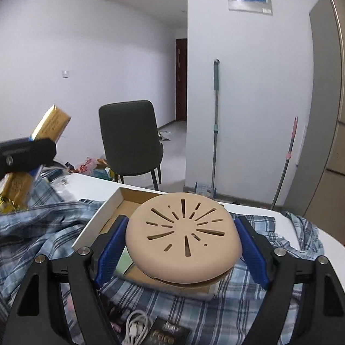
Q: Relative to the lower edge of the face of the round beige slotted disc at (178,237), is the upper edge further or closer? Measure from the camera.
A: Further.
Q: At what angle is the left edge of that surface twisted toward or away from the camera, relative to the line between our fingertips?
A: 1° away.
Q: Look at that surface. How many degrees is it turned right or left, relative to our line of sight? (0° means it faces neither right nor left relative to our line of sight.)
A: 2° left.
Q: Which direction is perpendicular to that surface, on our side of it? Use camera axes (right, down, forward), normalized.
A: x=-0.04, y=-0.90, z=-0.43
